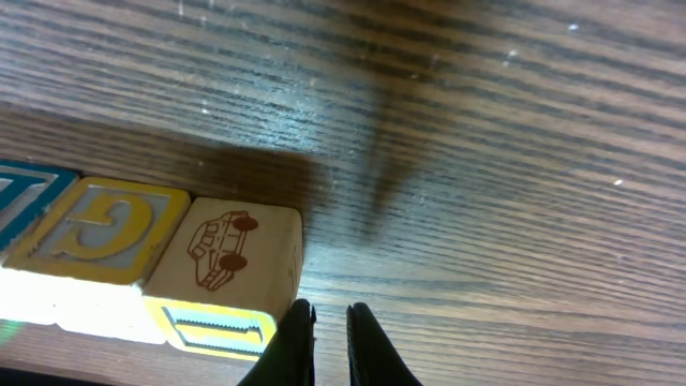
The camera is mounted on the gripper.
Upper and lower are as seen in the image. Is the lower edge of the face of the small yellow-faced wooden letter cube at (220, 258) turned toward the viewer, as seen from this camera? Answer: yes
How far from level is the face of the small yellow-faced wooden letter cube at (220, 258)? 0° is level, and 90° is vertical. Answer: 84°
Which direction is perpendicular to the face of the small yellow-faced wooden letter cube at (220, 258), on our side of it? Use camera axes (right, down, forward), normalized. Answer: [0.06, -0.64, -0.76]
